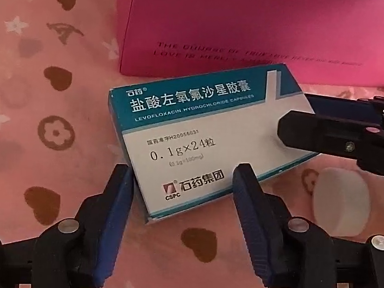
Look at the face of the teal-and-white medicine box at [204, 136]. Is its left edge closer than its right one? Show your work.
Normal (right, down, forward): x=0.33, y=-0.36, z=-0.87
Result: Yes
